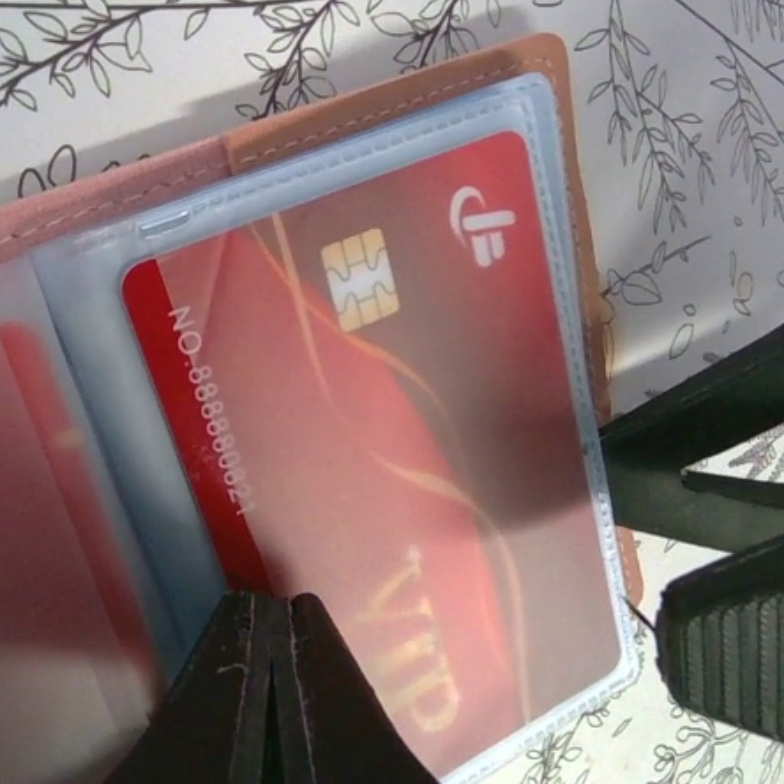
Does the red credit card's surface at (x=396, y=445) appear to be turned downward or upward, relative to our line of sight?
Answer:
down
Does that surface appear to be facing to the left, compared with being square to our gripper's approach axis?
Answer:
no
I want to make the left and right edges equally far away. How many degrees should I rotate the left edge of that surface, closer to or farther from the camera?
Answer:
turn it farther from the camera by 36°
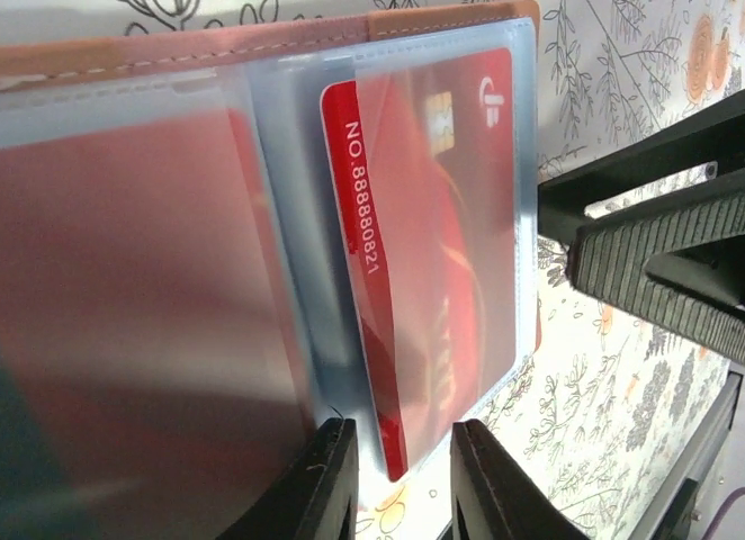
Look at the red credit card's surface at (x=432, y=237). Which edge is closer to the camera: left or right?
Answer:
left
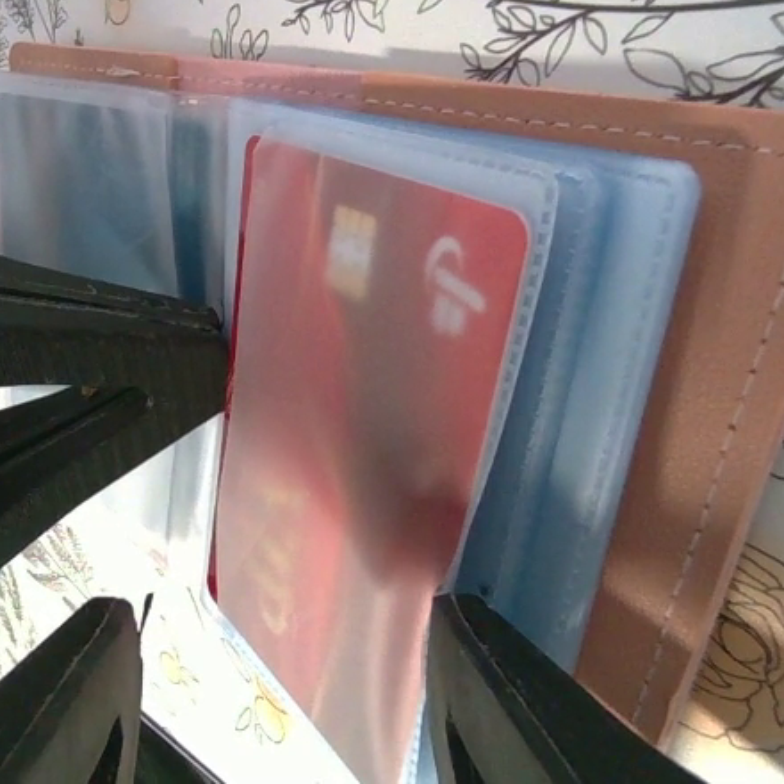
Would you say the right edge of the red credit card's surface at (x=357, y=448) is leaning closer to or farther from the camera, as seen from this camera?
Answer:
closer
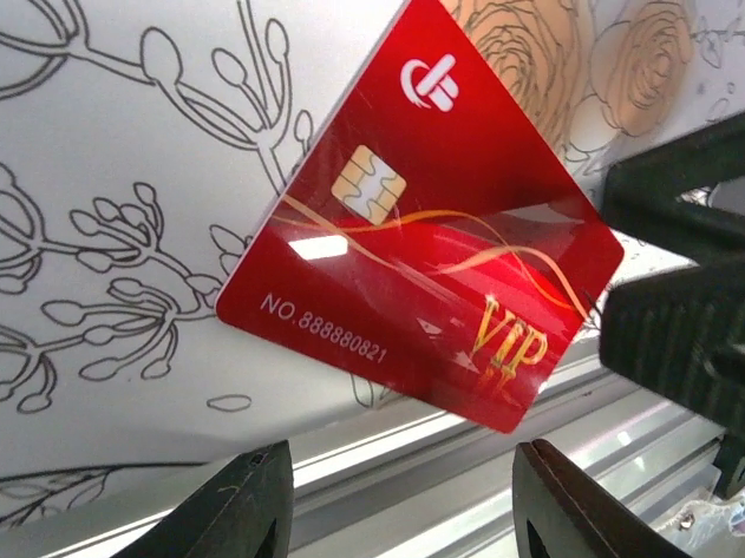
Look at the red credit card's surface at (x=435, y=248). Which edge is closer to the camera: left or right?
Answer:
left
